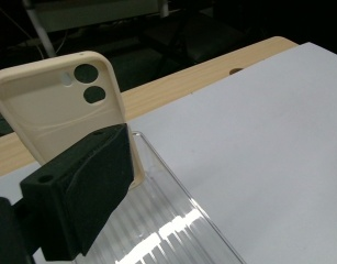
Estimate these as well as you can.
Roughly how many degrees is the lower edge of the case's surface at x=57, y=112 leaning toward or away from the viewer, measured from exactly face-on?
away by 25°
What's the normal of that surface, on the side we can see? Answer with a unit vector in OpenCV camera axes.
(0.52, 0.47, -0.72)
